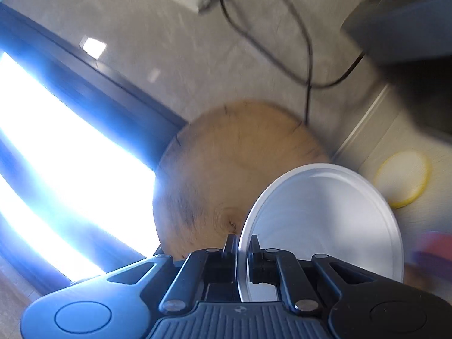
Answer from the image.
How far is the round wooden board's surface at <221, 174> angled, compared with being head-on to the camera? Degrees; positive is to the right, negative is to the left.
-28
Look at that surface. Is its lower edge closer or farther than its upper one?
Farther
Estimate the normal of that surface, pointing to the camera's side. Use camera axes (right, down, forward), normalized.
(-0.44, 0.20, -0.88)
